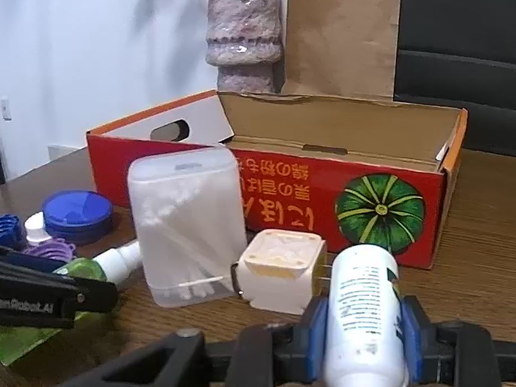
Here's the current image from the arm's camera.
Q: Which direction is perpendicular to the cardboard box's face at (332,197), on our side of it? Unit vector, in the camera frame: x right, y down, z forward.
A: x=-0.48, y=0.41, z=-0.77
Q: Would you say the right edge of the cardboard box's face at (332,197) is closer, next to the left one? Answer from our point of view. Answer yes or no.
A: Yes.
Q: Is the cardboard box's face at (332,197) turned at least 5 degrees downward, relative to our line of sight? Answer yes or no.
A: Yes.
